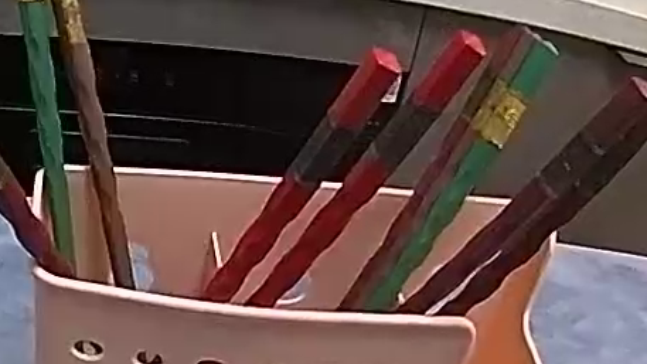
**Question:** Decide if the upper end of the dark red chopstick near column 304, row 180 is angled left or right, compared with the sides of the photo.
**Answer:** Right

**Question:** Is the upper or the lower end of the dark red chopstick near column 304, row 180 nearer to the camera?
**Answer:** Upper

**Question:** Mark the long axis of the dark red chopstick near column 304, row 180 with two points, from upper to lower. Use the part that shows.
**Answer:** column 397, row 56 and column 205, row 302

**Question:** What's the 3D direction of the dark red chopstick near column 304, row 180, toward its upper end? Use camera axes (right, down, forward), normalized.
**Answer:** (0.55, -0.66, -0.51)

